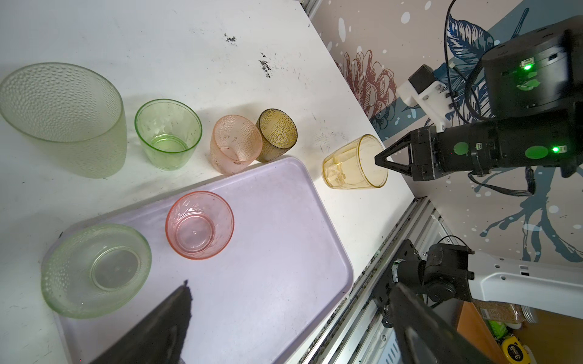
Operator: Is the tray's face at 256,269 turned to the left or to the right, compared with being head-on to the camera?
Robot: to the right
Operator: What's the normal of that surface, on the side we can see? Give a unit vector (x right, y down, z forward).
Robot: (0.50, -0.33, -0.80)
